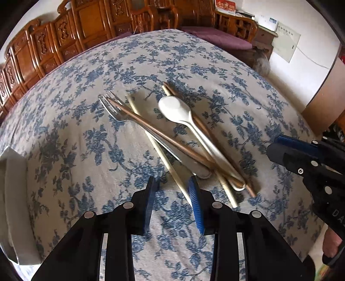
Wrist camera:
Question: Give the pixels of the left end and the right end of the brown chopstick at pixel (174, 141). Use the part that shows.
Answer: (105, 98) and (242, 186)

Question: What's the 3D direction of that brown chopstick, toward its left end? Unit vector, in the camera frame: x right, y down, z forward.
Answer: x=-0.81, y=-0.51, z=0.29

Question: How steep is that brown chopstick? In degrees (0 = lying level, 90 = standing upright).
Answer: 0 deg

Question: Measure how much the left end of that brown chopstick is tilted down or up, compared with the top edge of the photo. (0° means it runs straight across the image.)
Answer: 33 deg up

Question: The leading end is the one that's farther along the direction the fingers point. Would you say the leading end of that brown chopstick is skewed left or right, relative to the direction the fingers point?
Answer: Left

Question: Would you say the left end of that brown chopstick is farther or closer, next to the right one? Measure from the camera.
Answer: Farther

